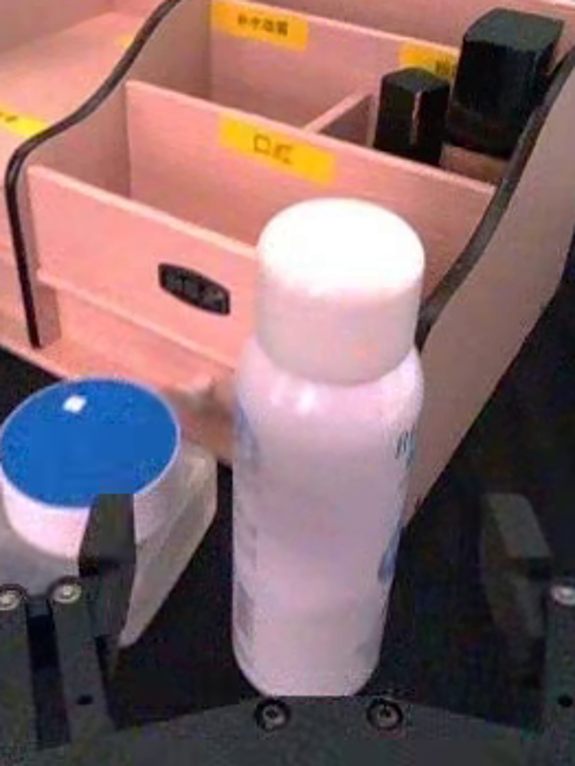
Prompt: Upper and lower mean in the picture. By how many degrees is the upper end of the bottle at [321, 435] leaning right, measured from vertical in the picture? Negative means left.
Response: 4

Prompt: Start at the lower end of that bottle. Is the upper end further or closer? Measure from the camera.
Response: closer

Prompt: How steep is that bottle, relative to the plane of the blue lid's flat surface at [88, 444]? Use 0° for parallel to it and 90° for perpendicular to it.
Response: 85 deg

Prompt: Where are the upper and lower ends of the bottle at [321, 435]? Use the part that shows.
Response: [336, 199] and [303, 698]

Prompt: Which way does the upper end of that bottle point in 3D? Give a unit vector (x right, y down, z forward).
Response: [0.03, -0.79, -0.61]

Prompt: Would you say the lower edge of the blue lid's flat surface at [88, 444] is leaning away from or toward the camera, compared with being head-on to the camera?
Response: toward

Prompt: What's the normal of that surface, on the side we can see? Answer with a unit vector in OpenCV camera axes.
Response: [0.01, -0.73, -0.68]

